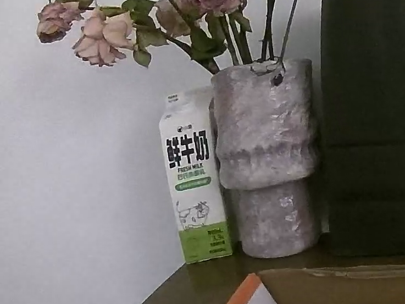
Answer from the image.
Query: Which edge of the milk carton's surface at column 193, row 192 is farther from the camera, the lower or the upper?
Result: lower
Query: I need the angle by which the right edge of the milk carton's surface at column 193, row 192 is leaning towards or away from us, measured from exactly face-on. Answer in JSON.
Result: {"direction": "towards", "degrees": 16}
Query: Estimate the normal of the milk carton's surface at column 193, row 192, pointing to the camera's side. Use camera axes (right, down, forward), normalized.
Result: (-0.26, 0.08, -0.96)
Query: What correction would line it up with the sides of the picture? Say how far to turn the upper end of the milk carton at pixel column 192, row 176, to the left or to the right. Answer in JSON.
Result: {"turn": "right", "degrees": 10}
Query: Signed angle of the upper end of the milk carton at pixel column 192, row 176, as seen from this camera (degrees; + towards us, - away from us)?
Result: 4
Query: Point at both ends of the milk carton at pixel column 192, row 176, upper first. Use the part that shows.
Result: column 180, row 91 and column 210, row 261
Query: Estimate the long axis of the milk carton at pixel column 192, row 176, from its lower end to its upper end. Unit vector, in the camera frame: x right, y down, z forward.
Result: (-0.20, -0.98, -0.02)
